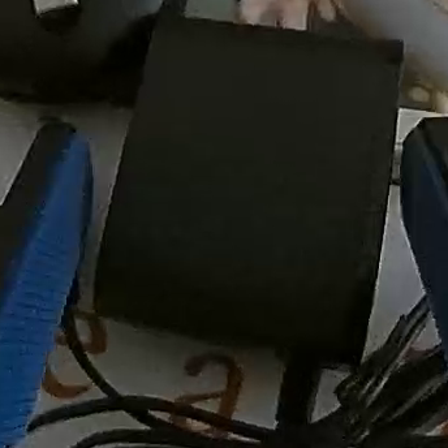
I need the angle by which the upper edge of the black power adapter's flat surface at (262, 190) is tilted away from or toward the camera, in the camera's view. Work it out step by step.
Normal (right, down, forward): x=-0.14, y=-0.13, z=-0.98
Result: 10 degrees away from the camera

